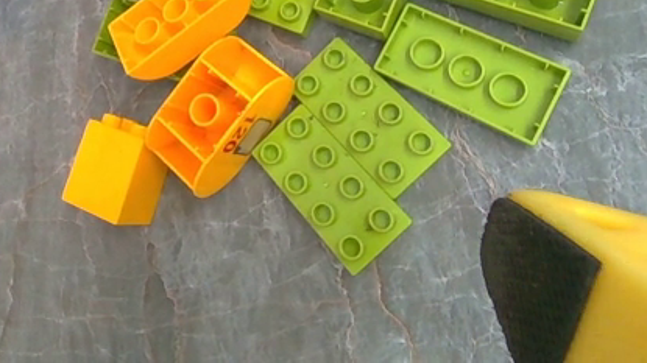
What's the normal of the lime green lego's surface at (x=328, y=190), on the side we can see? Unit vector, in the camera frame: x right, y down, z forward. x=-0.19, y=-0.03, z=-0.98
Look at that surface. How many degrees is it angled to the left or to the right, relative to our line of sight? To the left by 11°.
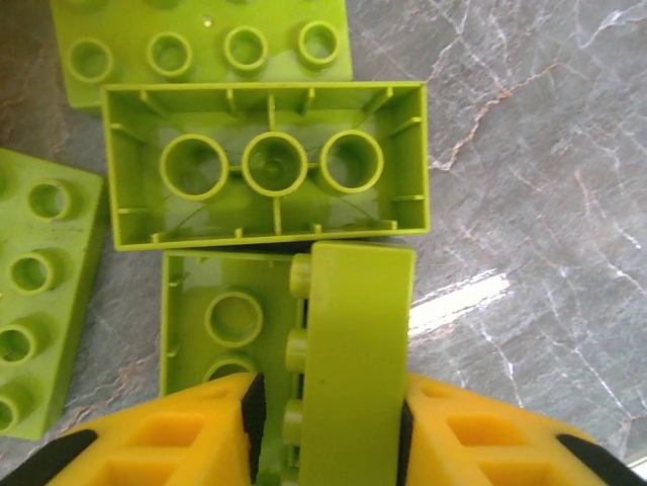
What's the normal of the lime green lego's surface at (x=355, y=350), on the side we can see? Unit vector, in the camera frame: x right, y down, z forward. x=-0.10, y=0.07, z=-0.99
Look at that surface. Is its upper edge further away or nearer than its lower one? Nearer.
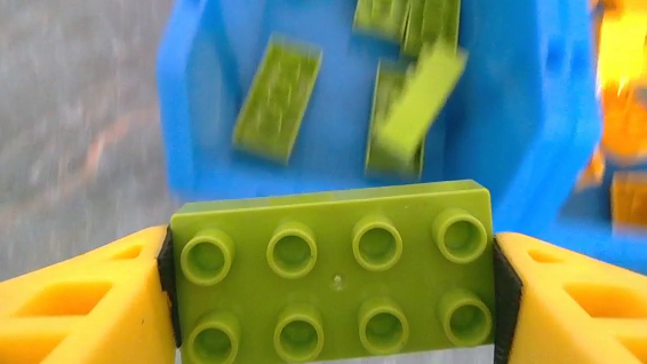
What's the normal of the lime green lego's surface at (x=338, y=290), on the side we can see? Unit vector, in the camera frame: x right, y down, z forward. x=0.02, y=0.16, z=-0.99
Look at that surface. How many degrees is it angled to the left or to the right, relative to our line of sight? To the right by 3°.
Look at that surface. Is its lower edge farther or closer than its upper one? Farther.
